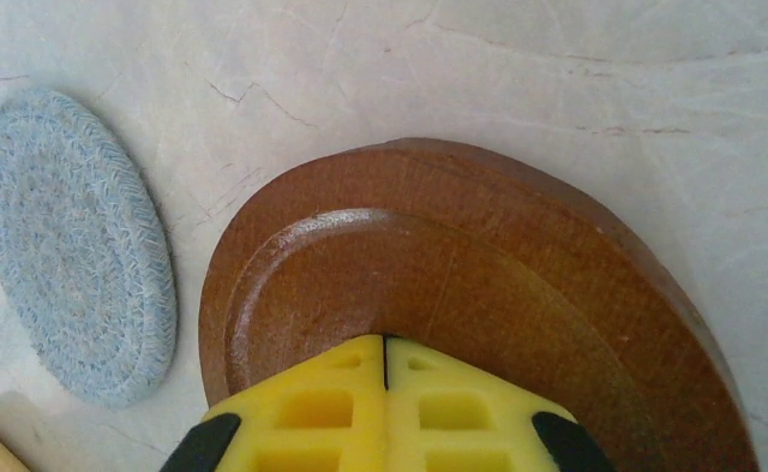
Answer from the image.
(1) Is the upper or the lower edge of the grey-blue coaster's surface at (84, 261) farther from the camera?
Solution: Lower
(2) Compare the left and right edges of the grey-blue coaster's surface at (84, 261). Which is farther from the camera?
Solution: Left
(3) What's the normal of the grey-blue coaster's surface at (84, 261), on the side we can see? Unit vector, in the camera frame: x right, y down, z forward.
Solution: x=-0.49, y=0.29, z=-0.82
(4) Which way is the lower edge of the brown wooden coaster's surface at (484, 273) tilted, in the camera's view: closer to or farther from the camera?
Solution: Farther
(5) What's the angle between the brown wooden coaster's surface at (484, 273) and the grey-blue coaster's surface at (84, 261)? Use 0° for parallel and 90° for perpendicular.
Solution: 2°
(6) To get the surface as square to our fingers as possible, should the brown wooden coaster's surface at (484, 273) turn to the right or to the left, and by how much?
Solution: Turn it right by 28°
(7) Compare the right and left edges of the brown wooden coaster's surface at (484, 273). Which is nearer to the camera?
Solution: Right
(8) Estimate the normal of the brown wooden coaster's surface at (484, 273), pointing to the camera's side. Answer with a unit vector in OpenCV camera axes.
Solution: x=-0.46, y=0.29, z=-0.84
